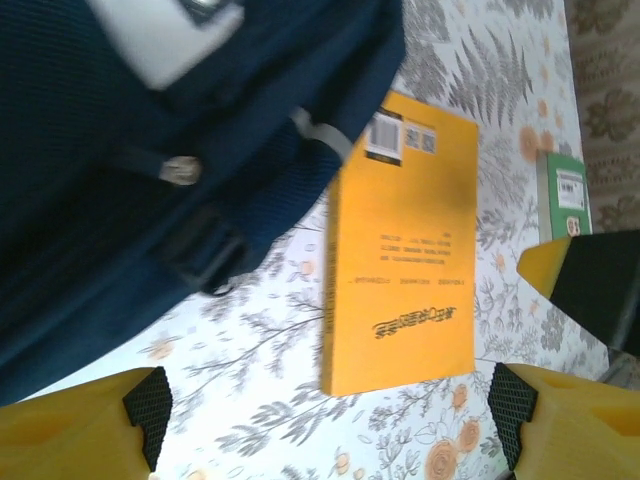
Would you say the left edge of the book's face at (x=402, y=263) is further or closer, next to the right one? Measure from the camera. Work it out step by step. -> Normal (right, down, forward): [0.55, -0.03, -0.84]
Result: closer
